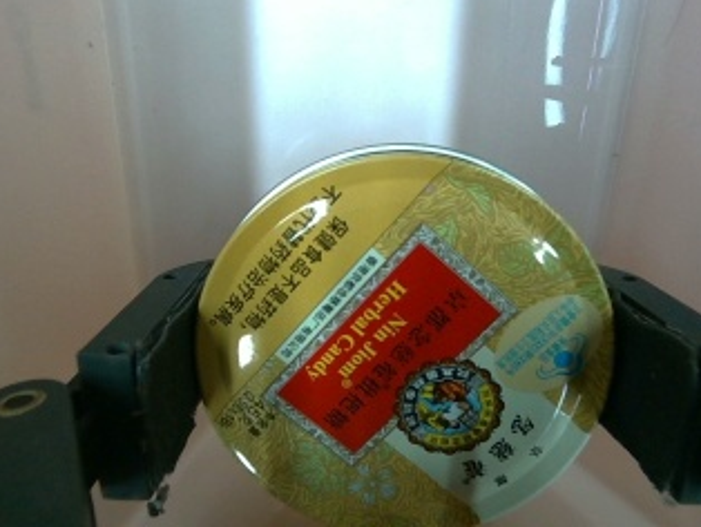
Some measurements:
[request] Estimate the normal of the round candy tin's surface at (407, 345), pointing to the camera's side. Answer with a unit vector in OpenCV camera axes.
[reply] [-0.03, 0.22, -0.98]
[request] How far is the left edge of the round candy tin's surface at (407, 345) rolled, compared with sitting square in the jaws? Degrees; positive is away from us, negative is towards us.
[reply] 2
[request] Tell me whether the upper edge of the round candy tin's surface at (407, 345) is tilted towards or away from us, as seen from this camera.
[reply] Towards.
